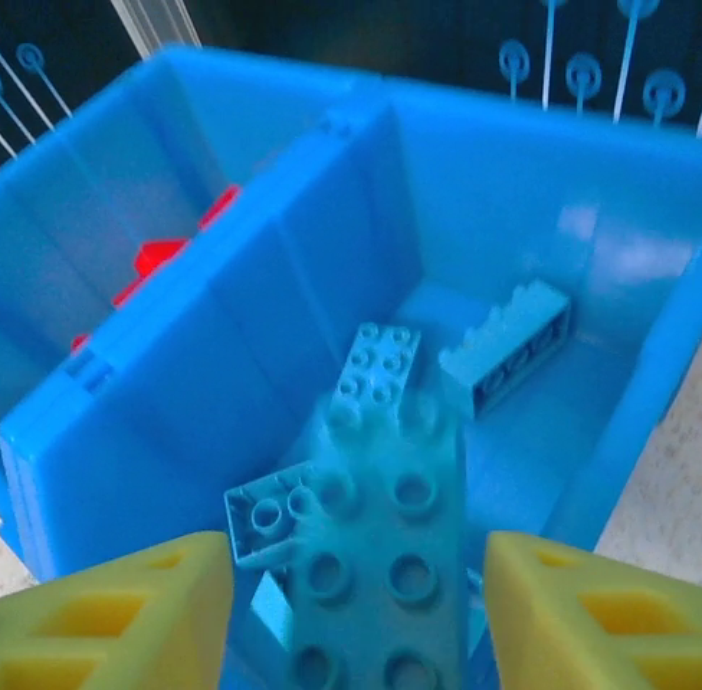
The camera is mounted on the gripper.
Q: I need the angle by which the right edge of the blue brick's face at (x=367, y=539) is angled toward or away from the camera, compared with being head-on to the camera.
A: 8 degrees toward
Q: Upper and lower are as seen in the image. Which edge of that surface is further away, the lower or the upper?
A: upper
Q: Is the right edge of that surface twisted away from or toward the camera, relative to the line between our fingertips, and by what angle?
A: 9 degrees toward
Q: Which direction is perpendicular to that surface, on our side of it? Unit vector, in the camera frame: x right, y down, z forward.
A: x=-0.16, y=-0.55, z=-0.82
